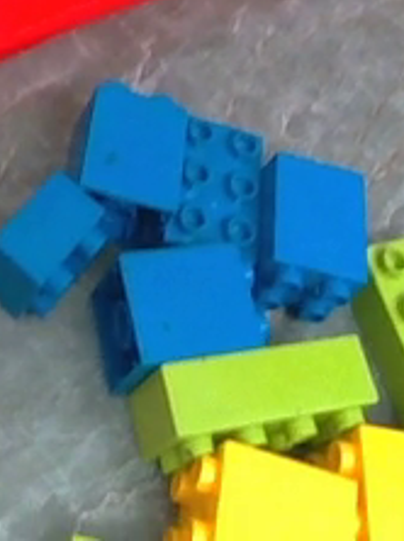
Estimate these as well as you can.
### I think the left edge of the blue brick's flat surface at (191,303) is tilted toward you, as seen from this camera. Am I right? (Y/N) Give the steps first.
Normal (right, down, forward): (0.35, -0.32, -0.88)
Result: Y

